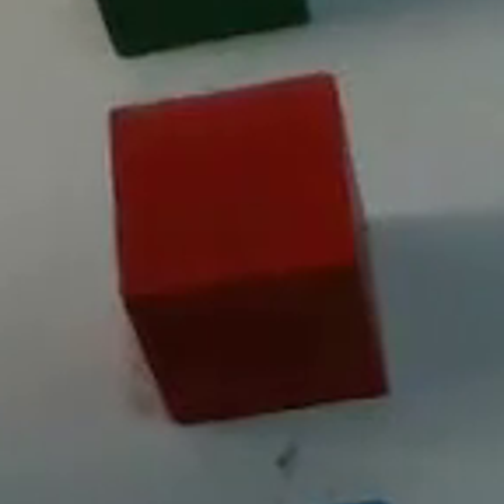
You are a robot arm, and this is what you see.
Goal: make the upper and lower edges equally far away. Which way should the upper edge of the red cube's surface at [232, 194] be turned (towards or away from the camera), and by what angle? Turn it towards the camera by 38 degrees.
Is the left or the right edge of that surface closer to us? Right.
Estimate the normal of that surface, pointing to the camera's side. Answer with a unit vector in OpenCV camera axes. (-0.17, -0.58, -0.80)
